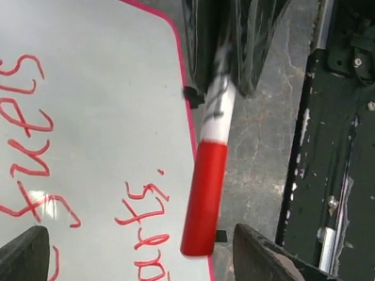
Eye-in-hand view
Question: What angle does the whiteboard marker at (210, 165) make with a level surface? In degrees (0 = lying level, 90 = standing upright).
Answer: 8 deg

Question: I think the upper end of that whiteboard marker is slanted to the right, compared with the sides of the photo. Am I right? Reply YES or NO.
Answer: YES

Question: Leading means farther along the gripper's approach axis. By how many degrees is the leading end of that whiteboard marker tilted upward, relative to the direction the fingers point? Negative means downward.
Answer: 40

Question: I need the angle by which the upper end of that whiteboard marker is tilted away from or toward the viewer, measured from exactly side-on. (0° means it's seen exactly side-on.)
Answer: away from the viewer by 4 deg

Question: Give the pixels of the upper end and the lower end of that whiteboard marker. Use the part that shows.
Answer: (225, 71) and (195, 257)

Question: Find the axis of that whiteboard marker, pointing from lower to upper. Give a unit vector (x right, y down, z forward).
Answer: x=0.15, y=-0.98, z=0.12

